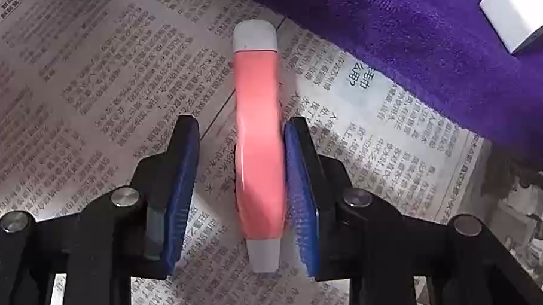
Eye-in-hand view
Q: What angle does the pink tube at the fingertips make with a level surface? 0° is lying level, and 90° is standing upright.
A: 5°
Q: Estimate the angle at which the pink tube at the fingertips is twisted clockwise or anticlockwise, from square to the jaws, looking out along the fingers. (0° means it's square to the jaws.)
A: 2° anticlockwise
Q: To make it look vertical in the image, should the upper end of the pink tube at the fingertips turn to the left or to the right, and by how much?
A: turn it 2° right
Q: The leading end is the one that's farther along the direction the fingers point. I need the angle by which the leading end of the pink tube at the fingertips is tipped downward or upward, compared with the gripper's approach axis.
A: 49° up
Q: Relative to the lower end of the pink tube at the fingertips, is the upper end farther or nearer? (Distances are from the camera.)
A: farther
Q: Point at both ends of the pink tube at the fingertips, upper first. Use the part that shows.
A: (254, 20) and (263, 272)
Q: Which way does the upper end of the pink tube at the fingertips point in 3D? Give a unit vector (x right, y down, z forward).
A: [-0.05, -0.99, 0.14]
